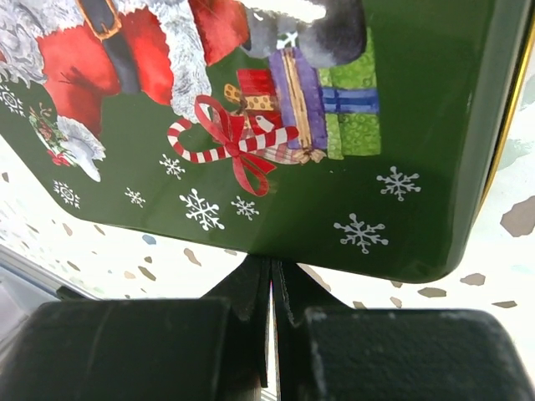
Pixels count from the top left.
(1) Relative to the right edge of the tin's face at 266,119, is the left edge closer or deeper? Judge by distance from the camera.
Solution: deeper
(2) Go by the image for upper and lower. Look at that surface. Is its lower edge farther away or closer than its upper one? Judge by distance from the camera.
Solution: farther away
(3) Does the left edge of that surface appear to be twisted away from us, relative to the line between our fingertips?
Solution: yes
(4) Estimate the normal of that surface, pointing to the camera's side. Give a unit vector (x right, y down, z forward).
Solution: x=-0.38, y=0.63, z=-0.68
